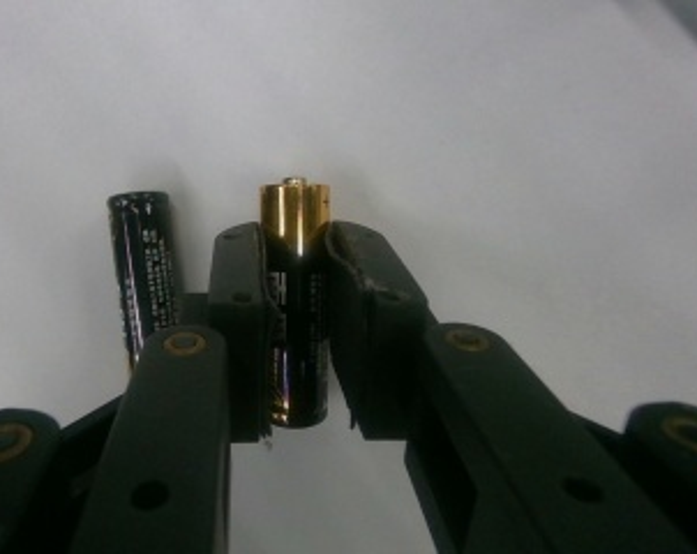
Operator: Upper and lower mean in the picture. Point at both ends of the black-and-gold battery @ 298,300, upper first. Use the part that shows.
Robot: 292,178 and 303,425
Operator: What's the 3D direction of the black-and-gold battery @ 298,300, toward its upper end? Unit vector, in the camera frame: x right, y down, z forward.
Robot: [-0.04, -1.00, -0.09]
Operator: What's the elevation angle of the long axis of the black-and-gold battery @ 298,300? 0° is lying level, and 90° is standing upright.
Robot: 0°
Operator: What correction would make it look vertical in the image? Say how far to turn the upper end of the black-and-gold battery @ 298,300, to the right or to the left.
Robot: turn it right by 3°
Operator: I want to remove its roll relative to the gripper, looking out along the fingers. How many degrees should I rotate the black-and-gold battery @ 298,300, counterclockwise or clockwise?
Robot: turn it CW by 3°
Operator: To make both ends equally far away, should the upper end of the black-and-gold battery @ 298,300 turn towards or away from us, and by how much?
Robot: turn it away from us by 8°
